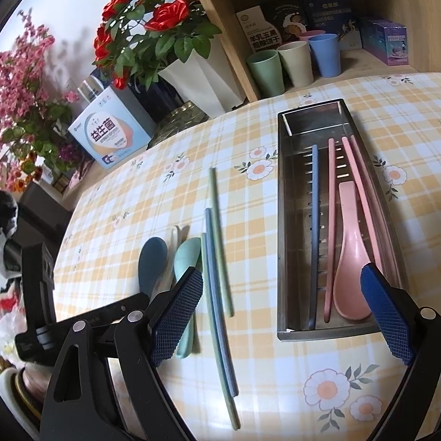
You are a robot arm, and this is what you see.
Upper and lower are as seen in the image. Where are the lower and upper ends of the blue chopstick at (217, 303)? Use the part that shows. (235, 396) and (208, 207)
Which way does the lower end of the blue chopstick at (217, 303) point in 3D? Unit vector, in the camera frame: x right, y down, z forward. x=0.08, y=0.79, z=-0.61
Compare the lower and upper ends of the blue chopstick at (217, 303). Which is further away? The upper end.
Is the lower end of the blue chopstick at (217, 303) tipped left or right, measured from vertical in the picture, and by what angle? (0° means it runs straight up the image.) Right by 8 deg.
